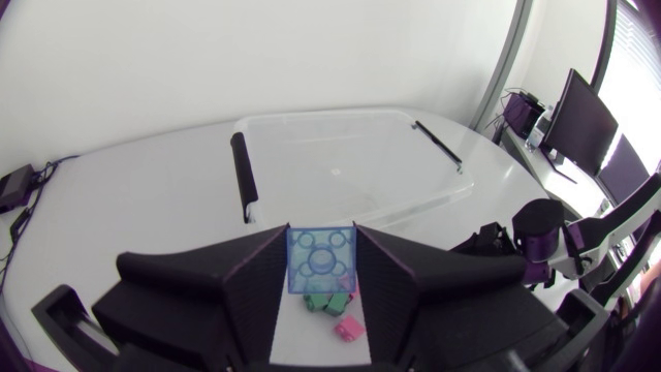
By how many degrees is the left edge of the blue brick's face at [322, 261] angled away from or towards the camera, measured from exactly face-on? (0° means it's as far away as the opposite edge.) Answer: Towards by 1°.
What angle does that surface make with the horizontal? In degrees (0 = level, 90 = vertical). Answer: 35°.
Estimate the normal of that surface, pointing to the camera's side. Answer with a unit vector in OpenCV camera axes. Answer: [0.04, -0.19, -0.98]
